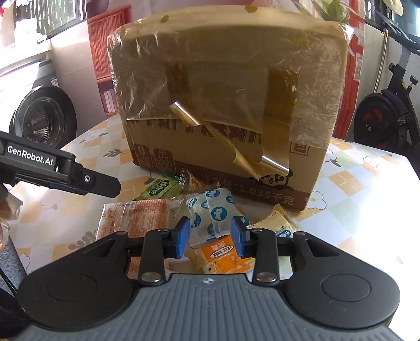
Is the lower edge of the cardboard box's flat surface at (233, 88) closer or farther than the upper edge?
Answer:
Farther
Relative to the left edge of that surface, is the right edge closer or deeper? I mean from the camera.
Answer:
Closer
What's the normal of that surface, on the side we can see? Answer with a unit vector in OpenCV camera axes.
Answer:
[-0.41, 0.58, -0.70]
